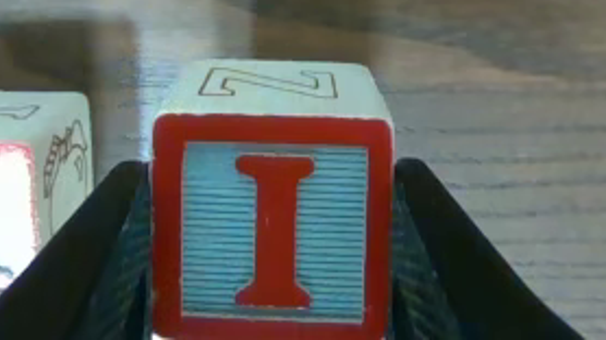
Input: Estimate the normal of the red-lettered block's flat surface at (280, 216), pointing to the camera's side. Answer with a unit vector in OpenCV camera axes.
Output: (0.02, 0.20, -0.98)
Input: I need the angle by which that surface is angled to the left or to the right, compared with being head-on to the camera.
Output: 0°
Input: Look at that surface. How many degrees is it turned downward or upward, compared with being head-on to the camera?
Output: down by 15°
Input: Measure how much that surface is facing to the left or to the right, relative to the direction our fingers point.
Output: left by 2°
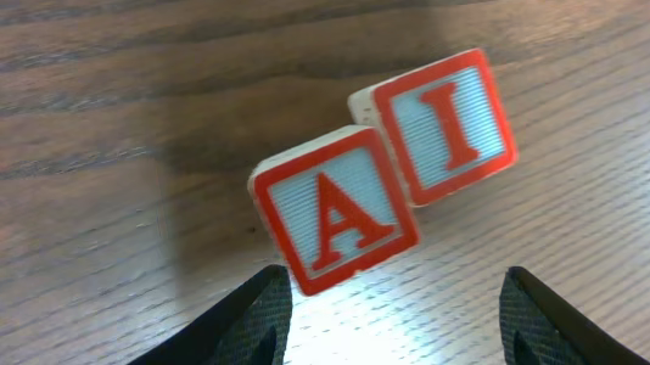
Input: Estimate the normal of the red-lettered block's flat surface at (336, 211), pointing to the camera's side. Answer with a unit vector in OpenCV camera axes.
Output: (0.06, 0.14, -0.99)
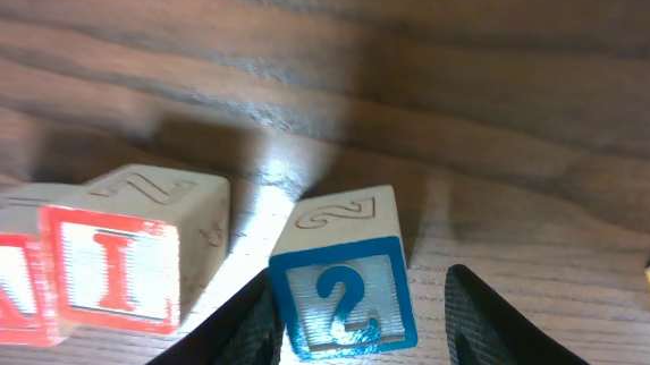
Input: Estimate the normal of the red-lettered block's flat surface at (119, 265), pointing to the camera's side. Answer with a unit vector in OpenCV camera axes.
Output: (-0.12, 0.31, -0.94)
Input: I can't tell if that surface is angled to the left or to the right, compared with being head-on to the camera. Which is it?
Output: left
